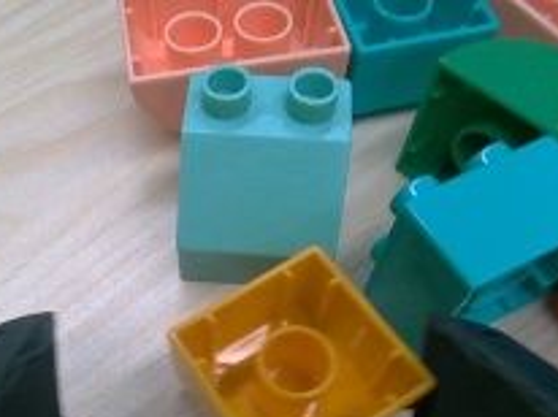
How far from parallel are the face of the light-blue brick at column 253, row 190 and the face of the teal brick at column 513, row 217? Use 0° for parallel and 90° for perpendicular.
44 degrees
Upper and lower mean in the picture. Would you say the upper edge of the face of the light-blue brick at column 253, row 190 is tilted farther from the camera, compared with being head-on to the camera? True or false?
false
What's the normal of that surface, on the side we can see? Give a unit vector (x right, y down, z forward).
x=0.02, y=0.17, z=-0.99
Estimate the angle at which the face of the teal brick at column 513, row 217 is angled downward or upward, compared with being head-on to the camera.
35 degrees up
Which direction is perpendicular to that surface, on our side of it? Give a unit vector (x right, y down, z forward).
x=0.04, y=-0.56, z=-0.83
